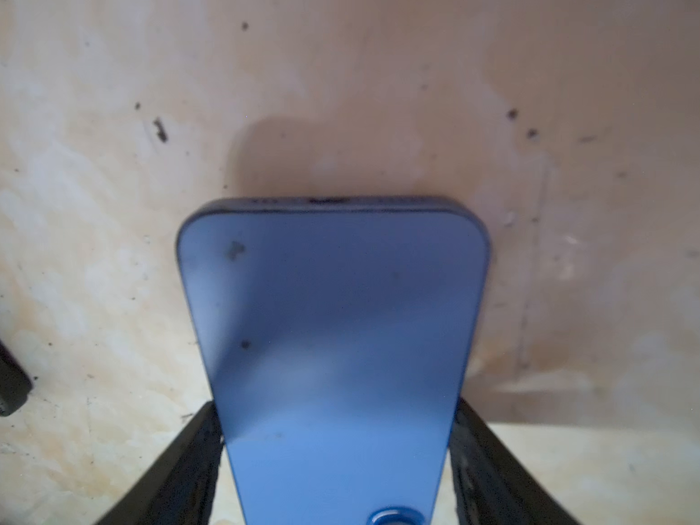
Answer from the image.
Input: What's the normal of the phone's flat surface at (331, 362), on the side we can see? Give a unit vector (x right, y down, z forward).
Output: x=0.02, y=0.50, z=-0.87
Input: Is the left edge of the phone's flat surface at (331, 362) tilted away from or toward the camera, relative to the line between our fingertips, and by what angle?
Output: 3 degrees away
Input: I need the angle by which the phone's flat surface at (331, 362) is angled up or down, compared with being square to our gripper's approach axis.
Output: 1 degree down
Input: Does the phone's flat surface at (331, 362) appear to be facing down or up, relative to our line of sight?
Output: down
